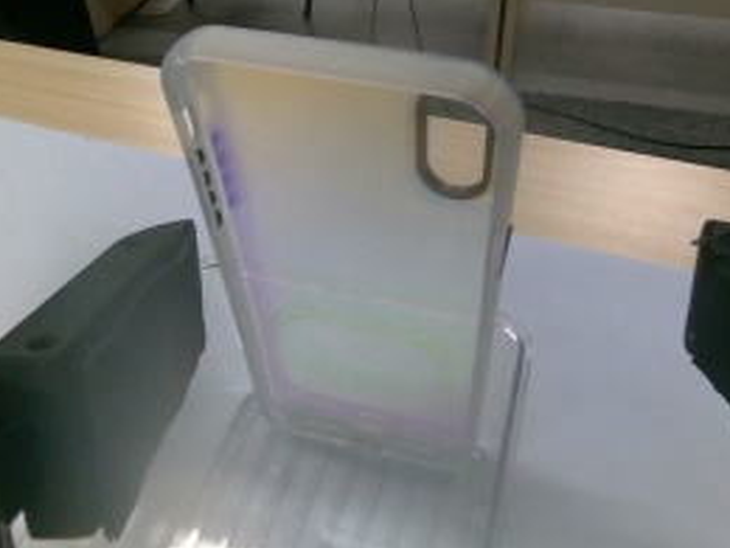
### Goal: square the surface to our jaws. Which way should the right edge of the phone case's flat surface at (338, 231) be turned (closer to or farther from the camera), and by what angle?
Turn it farther from the camera by 12 degrees.

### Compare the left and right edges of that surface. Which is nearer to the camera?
Right.

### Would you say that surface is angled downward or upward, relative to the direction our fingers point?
Down.

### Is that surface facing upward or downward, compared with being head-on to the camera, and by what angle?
Down by 48 degrees.

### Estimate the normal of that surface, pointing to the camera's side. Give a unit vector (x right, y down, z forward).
(-0.24, 0.75, -0.61)

